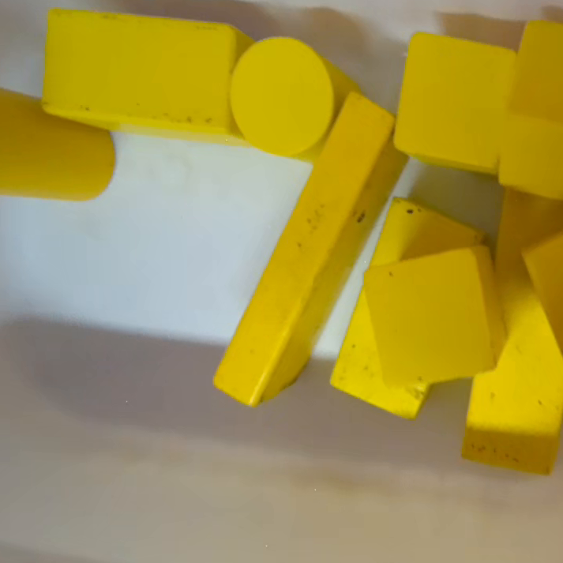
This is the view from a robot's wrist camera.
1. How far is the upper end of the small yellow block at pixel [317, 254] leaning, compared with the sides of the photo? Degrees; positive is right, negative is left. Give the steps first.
Ends: upper [388, 113]; lower [243, 403]
Result: 27
